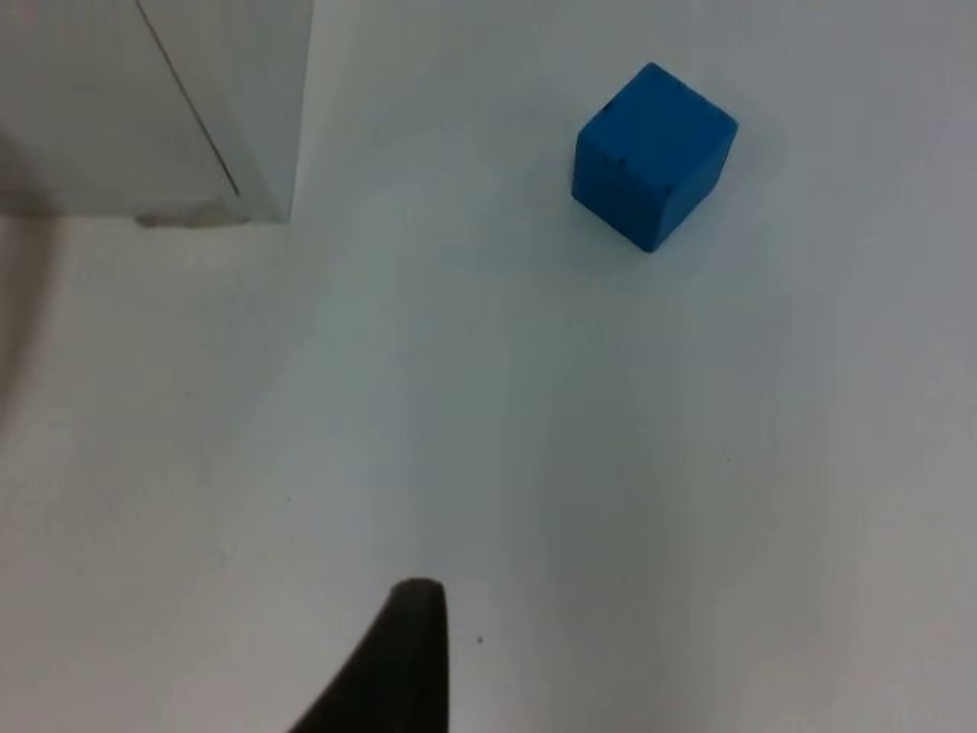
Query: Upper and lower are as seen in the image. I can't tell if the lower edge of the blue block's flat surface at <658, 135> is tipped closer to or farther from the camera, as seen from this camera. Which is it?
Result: closer to the camera
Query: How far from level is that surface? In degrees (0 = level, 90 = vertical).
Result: 1 degree
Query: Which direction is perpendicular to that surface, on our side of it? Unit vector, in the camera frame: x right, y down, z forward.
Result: x=-0.01, y=-0.36, z=-0.93
